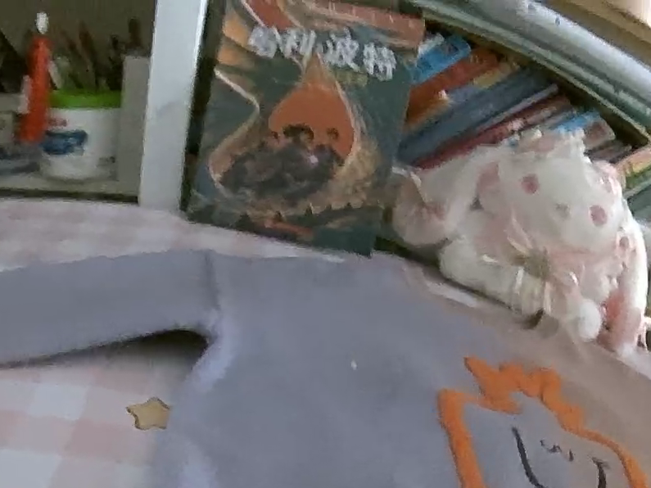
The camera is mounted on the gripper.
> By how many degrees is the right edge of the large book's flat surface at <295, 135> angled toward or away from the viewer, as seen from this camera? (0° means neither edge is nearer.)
toward by 9°
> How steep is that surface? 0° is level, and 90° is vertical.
77°
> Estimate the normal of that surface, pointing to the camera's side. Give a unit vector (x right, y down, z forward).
[-0.12, 0.04, -0.99]
